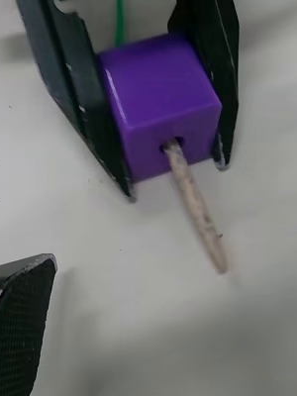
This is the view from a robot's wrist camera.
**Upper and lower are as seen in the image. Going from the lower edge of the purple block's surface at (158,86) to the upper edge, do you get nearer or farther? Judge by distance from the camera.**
Farther.

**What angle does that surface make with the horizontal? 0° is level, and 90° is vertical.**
1°.

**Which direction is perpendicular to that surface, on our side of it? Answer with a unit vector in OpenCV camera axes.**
[-0.05, -0.43, -0.90]

